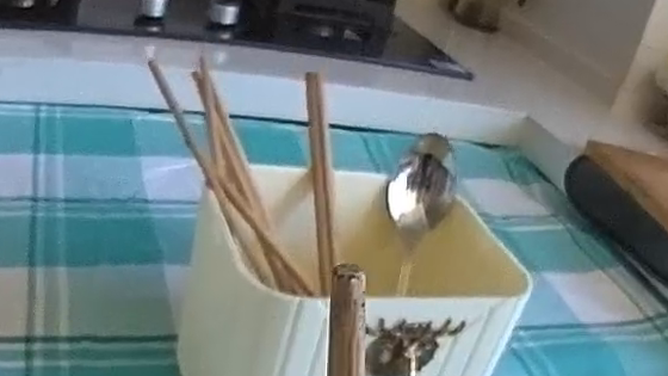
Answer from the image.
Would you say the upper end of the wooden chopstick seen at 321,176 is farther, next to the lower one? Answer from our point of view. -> yep
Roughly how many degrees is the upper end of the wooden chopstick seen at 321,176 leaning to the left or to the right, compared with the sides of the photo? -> 4 deg to the left
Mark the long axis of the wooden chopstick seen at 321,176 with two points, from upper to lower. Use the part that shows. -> 314,72 and 329,279
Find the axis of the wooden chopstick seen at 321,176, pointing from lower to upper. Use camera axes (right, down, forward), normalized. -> x=-0.07, y=-0.97, z=0.23
